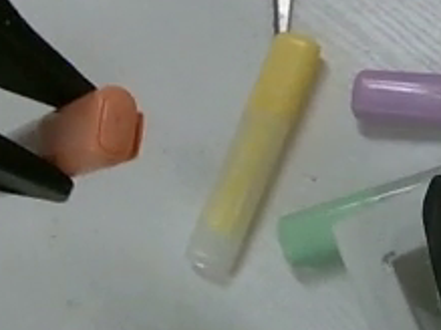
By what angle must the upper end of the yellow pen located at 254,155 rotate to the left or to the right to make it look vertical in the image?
turn it 23 degrees left
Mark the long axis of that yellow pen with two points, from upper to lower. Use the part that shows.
305,35 and 202,276
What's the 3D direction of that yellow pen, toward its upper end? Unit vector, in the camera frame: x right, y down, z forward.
[0.40, -0.92, -0.01]
